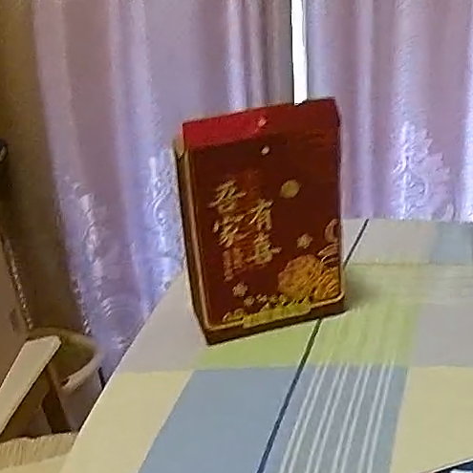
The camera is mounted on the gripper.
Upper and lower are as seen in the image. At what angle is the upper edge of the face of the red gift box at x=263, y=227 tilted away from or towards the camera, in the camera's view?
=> 17° towards
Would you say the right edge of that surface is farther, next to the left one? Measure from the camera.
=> yep
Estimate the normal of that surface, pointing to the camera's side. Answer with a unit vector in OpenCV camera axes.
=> x=0.19, y=0.29, z=-0.94
